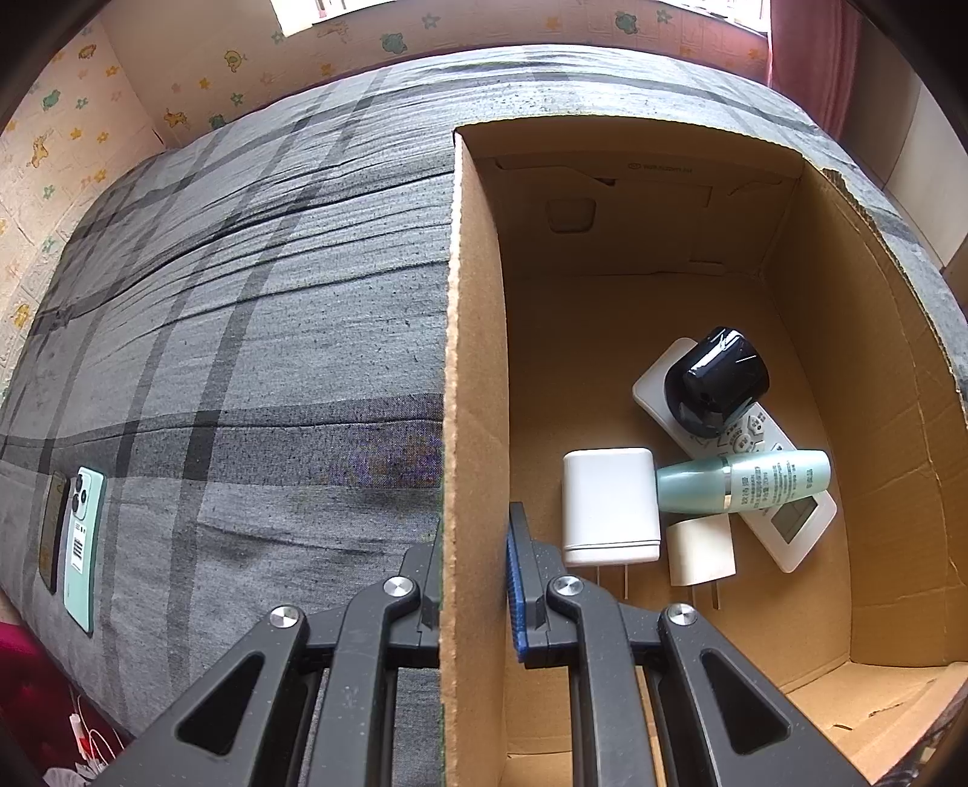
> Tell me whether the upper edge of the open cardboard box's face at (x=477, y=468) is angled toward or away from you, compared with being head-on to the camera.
Away from me
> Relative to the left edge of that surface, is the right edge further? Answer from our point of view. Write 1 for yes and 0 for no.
1
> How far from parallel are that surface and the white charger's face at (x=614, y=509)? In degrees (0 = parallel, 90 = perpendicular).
78°
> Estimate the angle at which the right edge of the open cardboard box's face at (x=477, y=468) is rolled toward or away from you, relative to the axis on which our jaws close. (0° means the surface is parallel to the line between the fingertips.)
Away from me by 67°
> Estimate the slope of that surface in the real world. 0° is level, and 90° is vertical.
74°
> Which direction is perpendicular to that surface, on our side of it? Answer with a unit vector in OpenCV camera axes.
(0.93, -0.18, -0.31)
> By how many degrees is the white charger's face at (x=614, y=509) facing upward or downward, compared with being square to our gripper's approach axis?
Upward by 41°
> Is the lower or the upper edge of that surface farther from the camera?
The upper edge
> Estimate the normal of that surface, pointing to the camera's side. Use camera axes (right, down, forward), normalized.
(-0.16, -0.48, -0.86)
